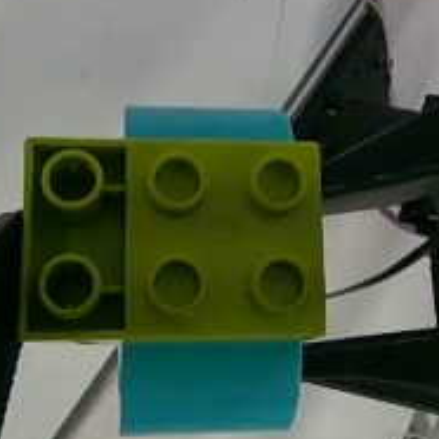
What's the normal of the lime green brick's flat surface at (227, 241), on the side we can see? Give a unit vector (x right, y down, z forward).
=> x=0.14, y=-0.02, z=-0.99
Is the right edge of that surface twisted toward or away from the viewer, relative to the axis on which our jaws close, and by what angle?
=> Away from the viewer by 11°
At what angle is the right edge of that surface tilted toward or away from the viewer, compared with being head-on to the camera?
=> Away from the viewer by 8°
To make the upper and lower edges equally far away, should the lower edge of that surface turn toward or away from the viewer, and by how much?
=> 0°
